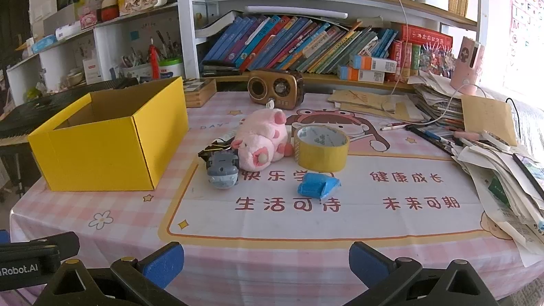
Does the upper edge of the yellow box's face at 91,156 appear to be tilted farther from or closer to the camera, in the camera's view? Closer to the camera.
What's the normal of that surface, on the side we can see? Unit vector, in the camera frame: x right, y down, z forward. [0.02, 0.50, -0.86]
